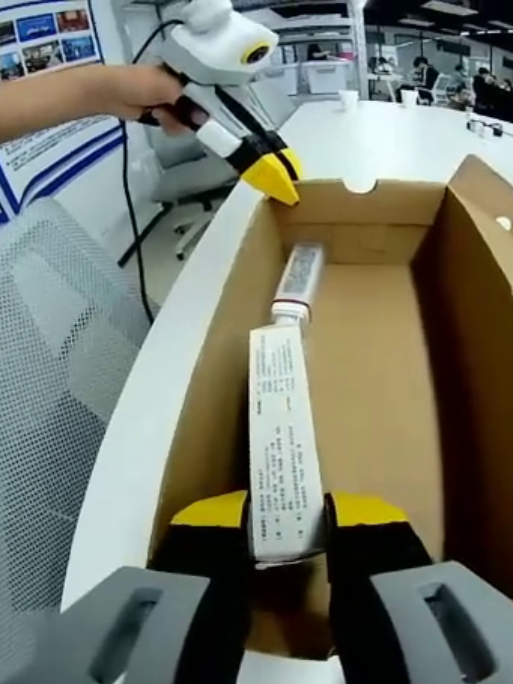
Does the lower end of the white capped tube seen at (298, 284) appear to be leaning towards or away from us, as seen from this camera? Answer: Towards.
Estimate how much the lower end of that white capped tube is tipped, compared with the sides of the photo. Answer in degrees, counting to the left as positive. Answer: 18
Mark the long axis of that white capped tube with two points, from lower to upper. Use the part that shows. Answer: (285, 327) and (312, 242)
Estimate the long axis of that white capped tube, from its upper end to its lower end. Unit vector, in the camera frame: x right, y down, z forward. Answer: [-0.29, 0.79, -0.55]
